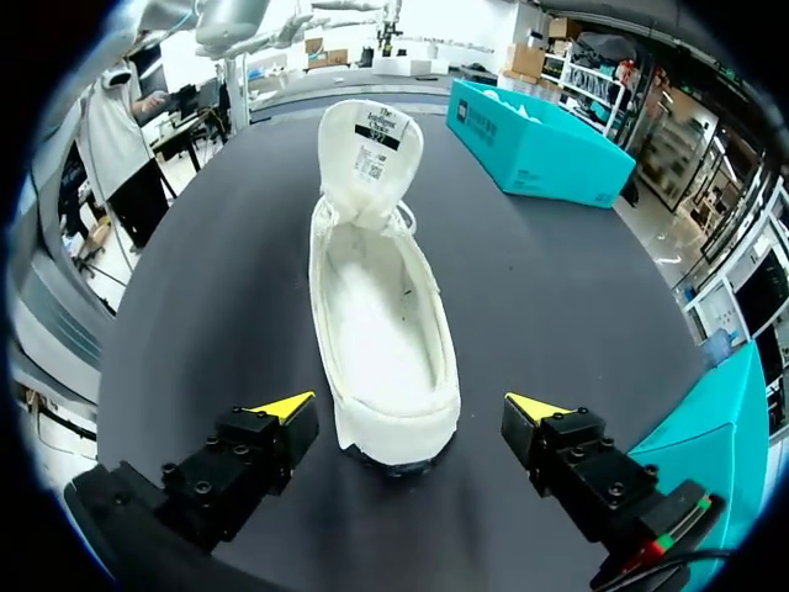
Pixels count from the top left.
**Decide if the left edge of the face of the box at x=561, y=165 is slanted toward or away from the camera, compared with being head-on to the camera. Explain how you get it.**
Normal (right, down, forward): (0.12, 0.82, -0.56)
Result: Toward the camera

